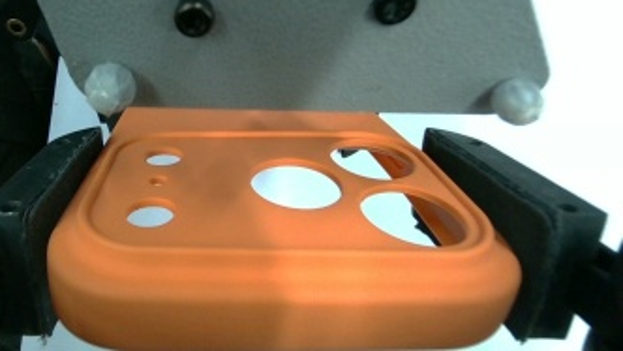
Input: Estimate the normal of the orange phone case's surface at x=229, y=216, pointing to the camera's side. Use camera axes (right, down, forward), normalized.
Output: x=0.10, y=-0.82, z=-0.56
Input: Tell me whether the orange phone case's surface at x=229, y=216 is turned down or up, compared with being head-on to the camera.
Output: up
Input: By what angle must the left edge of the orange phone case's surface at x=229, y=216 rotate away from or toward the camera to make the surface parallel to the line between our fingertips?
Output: turn it 1° toward the camera
